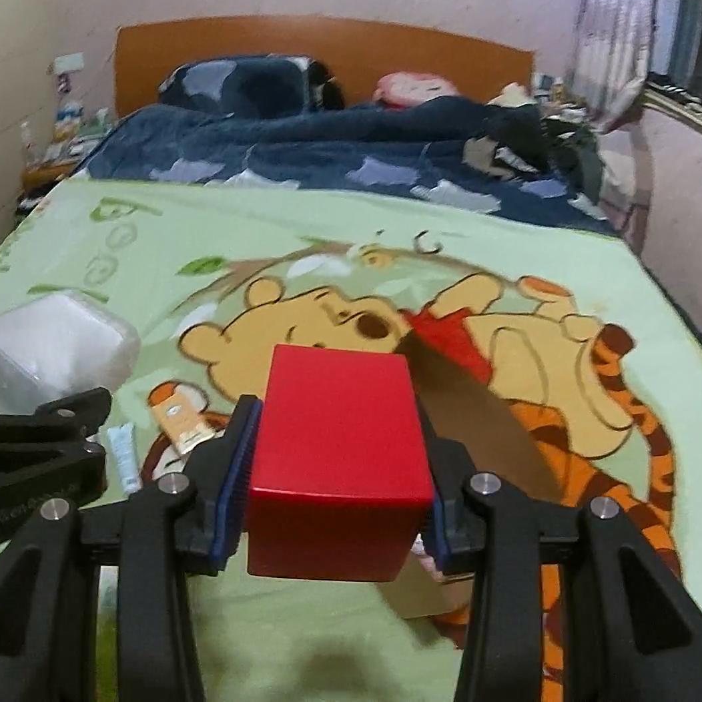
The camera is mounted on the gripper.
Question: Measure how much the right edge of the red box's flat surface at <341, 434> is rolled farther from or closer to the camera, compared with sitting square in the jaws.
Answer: 4° farther from the camera.

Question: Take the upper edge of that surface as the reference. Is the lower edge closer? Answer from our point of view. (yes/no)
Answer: Yes.

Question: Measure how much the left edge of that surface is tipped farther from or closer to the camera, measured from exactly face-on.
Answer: 8° closer to the camera.

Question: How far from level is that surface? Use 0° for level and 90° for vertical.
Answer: 10°.

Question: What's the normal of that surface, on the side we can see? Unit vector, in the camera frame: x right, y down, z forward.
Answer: [0.11, -0.78, -0.61]

